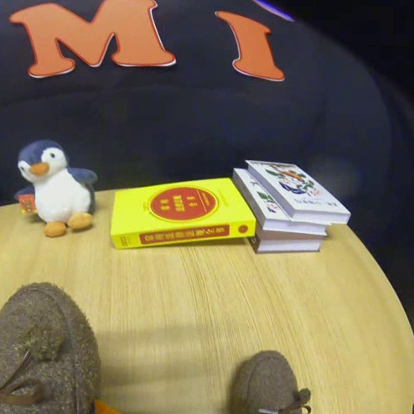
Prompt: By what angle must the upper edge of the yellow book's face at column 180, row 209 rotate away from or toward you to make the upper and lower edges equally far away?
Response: turn it 55° toward me

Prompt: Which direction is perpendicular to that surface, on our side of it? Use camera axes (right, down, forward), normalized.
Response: x=-0.03, y=-0.83, z=-0.56

